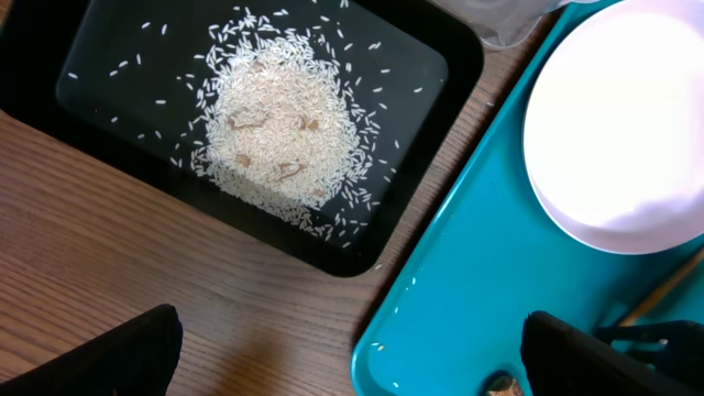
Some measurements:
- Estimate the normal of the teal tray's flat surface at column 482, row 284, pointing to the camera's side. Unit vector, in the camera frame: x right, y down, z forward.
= x=0.04, y=0.16, z=-0.99
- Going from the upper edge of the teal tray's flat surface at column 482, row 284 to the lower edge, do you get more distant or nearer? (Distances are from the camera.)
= more distant
